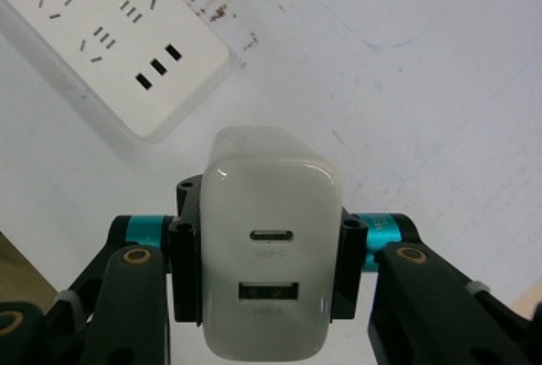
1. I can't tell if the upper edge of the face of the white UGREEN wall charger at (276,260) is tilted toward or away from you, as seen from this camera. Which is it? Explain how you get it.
Normal (right, down, forward): (0.13, 0.27, -0.95)
Result: Toward me
